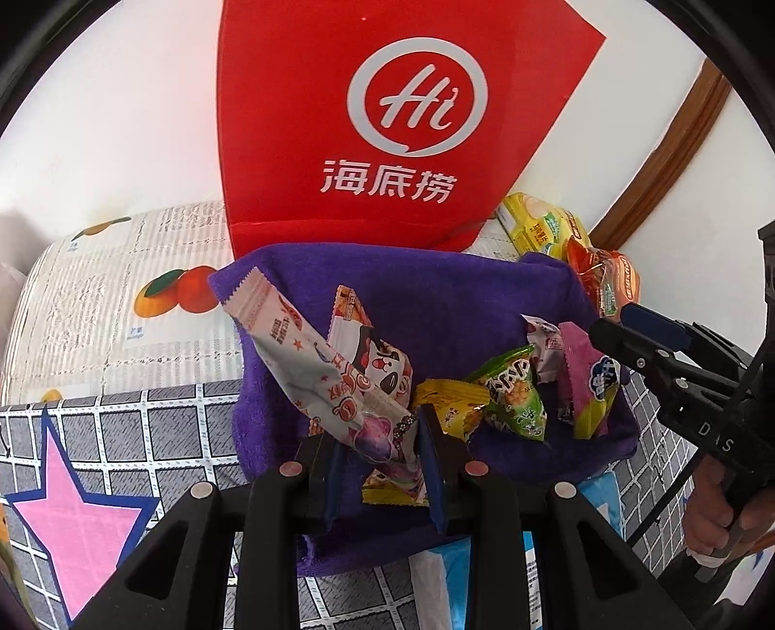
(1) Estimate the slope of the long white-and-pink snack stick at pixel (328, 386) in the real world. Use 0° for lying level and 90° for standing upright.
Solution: 32 deg.
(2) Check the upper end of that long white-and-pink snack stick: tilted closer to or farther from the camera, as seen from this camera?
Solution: Closer.
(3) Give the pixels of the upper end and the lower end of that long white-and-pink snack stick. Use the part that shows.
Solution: (234, 285) and (429, 480)
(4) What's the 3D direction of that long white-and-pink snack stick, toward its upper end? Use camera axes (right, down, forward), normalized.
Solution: (-0.58, -0.74, -0.34)
